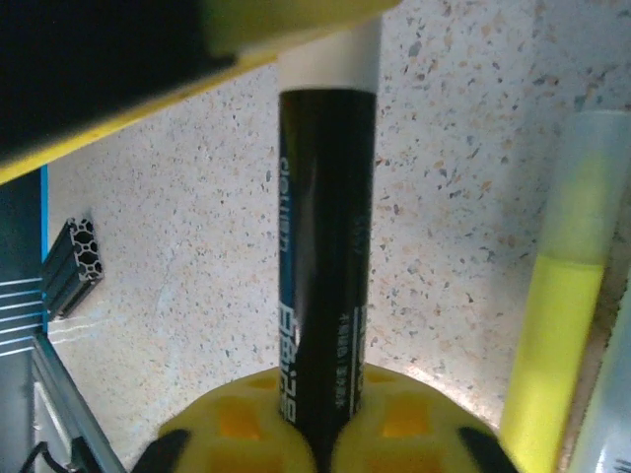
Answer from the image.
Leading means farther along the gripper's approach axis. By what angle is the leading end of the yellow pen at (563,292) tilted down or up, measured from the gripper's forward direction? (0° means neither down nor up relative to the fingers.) 72° up
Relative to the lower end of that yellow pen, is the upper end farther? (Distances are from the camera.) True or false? False
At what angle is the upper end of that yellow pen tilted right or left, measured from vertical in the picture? 12° right
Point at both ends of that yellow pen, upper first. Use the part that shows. (602,110) and (523,472)
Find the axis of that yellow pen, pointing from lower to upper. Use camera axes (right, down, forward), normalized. (0.12, -0.98, -0.13)
